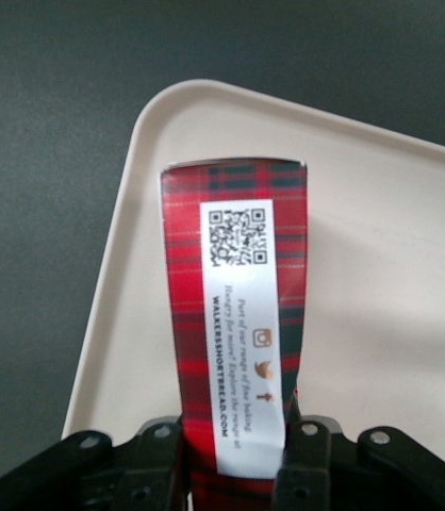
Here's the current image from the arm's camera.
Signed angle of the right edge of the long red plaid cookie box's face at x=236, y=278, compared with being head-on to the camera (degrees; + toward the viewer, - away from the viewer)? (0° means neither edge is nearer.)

9

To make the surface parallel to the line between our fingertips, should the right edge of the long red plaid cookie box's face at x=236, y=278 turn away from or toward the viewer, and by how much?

turn it away from the viewer by 4°

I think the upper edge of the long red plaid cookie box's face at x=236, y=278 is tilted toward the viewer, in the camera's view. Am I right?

yes

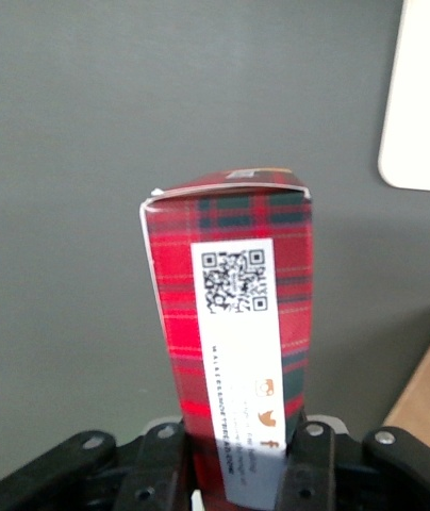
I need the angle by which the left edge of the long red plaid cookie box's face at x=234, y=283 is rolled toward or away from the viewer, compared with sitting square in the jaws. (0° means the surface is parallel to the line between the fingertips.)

toward by 1°

